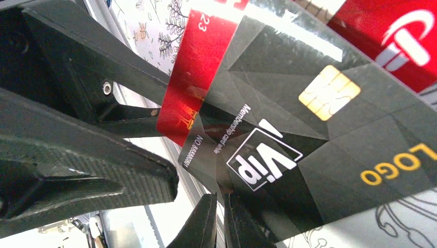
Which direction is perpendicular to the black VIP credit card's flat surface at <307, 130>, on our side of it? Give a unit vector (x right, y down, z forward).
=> (-0.63, 0.40, -0.67)
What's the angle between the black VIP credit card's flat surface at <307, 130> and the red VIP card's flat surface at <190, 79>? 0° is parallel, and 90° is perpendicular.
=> 6°
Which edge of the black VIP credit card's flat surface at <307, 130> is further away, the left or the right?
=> The left edge
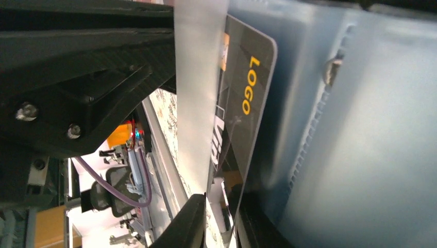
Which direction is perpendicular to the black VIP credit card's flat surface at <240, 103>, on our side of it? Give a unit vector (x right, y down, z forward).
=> (-0.90, 0.17, -0.41)
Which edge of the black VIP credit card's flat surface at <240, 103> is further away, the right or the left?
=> The left edge
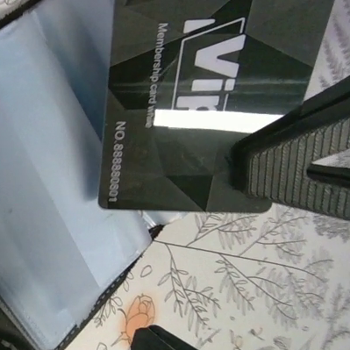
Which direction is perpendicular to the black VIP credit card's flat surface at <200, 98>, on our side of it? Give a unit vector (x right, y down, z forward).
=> (0.39, 0.29, -0.87)
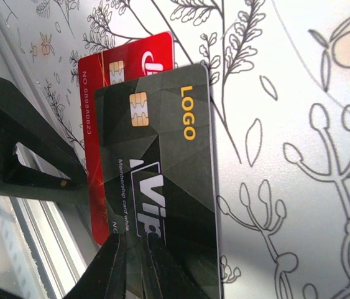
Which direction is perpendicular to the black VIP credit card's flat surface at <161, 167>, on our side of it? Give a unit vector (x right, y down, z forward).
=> (-0.64, 0.14, -0.76)
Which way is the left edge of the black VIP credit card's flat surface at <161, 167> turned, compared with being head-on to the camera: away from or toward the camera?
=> Away from the camera
